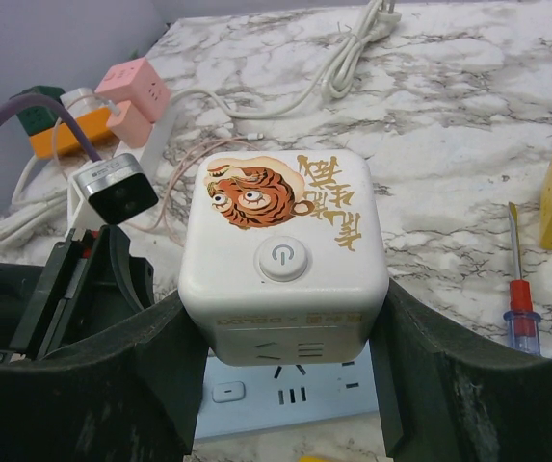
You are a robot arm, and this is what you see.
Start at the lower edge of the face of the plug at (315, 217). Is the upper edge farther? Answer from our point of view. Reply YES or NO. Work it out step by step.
Normal (right, down, forward): x=-0.07, y=-0.52, z=-0.85
Result: YES
